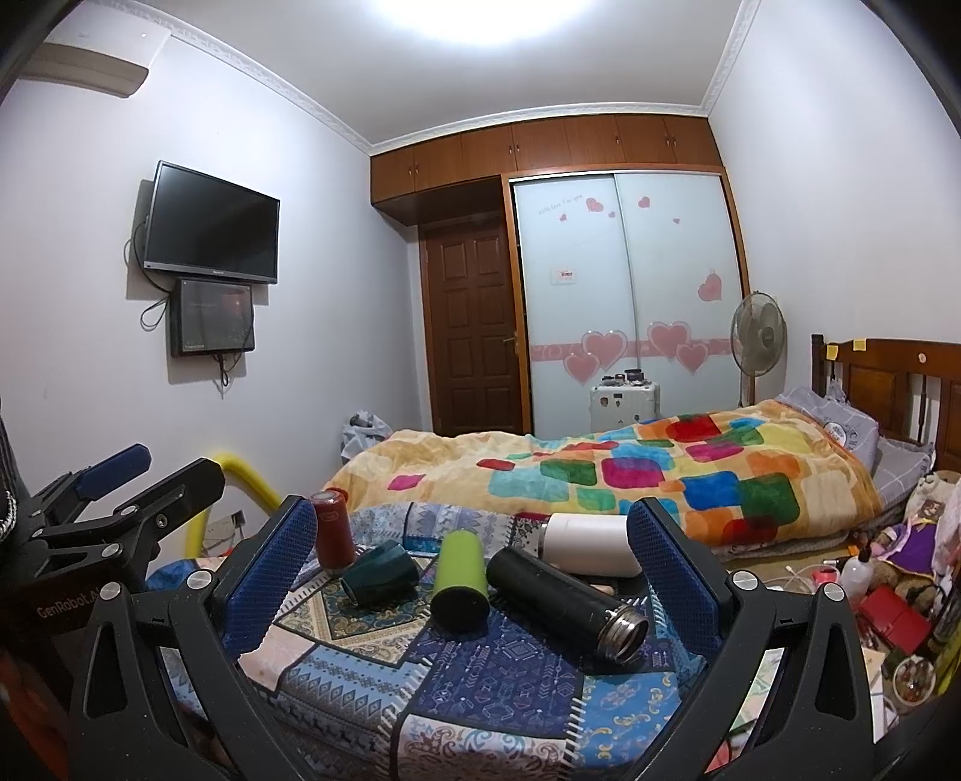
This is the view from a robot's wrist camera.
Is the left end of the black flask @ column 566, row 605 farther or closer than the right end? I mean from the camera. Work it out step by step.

Ends: left column 492, row 556; right column 642, row 649
Axis, right to left (right, down, forward): [-0.54, -0.06, 0.84]
Result: Farther.

